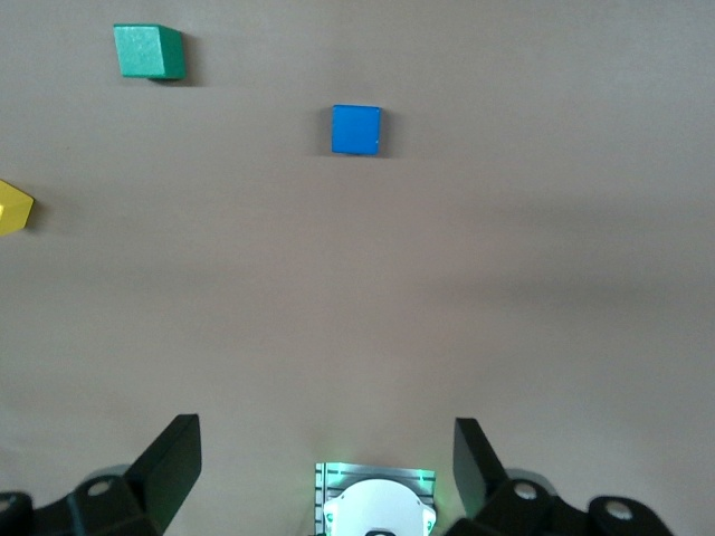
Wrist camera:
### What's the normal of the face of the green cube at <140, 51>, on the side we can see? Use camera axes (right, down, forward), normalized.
x=-0.06, y=0.38, z=-0.92

